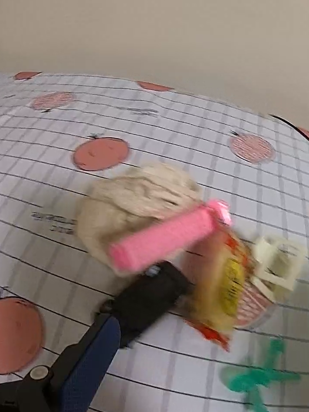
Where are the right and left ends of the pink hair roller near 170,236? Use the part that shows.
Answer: 228,207 and 112,265
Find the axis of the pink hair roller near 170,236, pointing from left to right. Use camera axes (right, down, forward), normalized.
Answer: x=0.75, y=-0.27, z=0.61
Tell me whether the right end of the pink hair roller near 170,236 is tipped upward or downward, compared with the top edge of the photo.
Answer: Up
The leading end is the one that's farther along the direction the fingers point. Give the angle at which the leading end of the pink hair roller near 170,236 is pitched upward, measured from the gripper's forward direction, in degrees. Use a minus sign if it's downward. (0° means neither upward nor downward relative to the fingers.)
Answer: 12
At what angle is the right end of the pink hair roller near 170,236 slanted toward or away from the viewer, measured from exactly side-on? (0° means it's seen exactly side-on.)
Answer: 41 degrees away
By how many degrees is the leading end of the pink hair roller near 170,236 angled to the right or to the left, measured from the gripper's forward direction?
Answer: 36 degrees right
